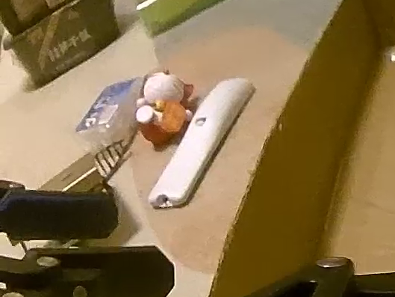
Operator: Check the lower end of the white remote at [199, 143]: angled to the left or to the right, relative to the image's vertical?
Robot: Left
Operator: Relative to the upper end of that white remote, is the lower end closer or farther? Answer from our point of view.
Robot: Closer
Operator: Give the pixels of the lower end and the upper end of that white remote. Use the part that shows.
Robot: [163, 213] and [240, 74]
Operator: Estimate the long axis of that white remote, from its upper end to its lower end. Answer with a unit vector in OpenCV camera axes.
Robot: x=-0.42, y=0.68, z=-0.60
